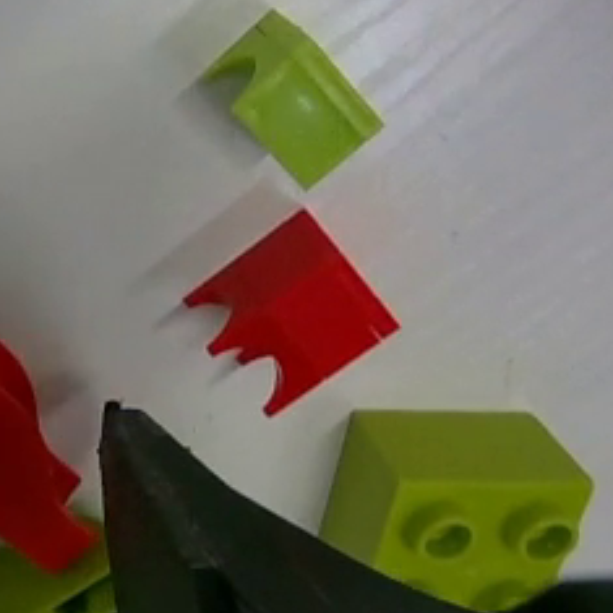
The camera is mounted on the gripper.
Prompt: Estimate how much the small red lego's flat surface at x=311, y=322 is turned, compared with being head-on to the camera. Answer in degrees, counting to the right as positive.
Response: 15

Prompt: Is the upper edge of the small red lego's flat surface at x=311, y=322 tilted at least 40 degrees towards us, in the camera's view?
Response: No.

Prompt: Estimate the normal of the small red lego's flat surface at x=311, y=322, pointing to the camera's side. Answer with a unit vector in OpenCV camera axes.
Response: x=0.24, y=0.39, z=-0.89

